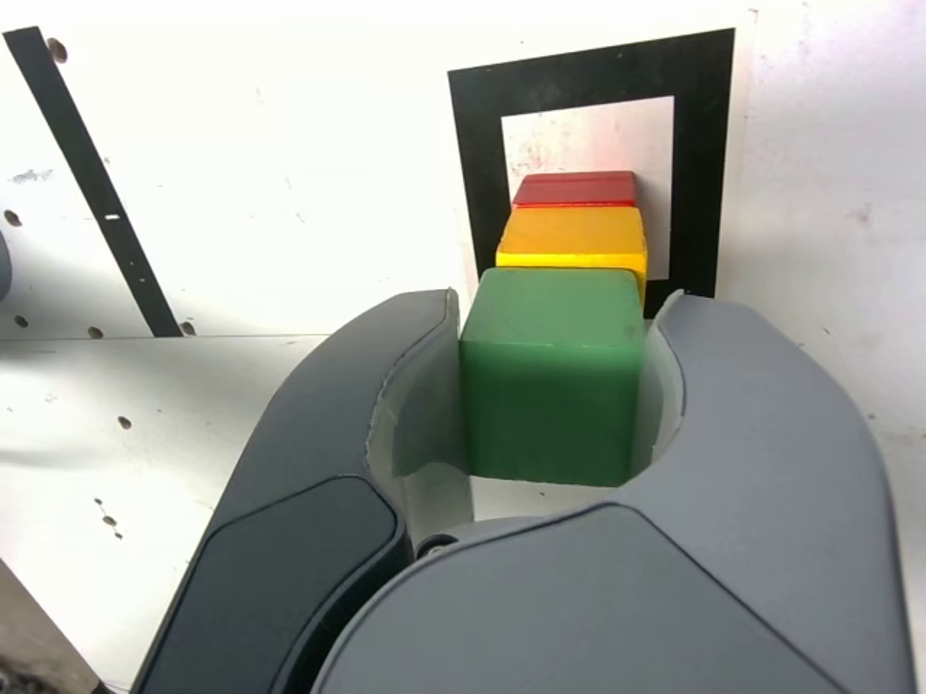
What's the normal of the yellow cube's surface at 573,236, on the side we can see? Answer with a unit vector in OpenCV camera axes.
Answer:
[-0.10, -0.87, -0.49]
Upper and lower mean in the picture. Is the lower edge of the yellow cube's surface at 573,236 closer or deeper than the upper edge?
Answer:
closer
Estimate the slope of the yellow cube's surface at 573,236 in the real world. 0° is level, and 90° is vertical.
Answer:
88°
